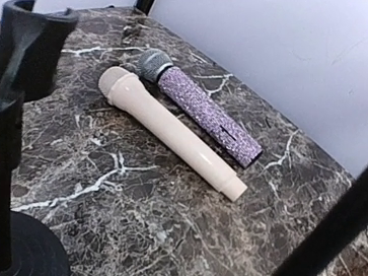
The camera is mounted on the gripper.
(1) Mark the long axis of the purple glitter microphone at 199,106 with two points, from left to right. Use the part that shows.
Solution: 142,54 and 254,160
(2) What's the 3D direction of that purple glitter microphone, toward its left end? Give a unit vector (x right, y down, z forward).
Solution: x=-0.67, y=-0.67, z=0.33
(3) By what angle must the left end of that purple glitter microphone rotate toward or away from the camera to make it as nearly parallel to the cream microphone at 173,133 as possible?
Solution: Turn it toward the camera by 7 degrees.
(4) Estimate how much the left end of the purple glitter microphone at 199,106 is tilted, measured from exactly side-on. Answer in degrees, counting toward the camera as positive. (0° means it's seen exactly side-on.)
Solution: -22
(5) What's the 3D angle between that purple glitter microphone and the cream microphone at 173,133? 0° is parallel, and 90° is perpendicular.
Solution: 7 degrees.
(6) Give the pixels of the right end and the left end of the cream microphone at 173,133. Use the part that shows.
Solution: 240,195 and 105,71
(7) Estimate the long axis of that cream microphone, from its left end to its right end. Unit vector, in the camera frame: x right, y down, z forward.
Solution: x=0.71, y=0.67, z=-0.22
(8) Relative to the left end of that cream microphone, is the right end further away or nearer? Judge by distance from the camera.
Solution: Nearer.
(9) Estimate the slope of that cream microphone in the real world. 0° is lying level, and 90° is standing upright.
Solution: 5 degrees.
